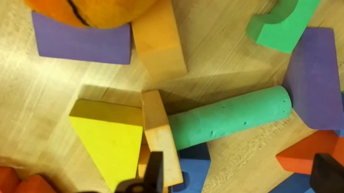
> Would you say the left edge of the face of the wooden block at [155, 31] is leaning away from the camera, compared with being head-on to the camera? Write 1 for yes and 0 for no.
1
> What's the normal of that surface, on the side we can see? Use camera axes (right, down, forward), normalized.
(-0.09, 0.09, -0.99)
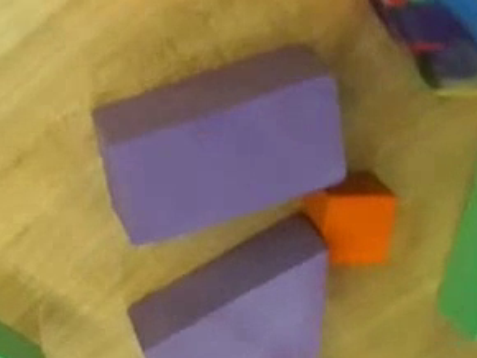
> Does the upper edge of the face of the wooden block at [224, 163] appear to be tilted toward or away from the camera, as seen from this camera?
Toward
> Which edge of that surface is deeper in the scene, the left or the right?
Right
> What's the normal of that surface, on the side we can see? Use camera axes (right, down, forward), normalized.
(0.21, 0.28, -0.93)
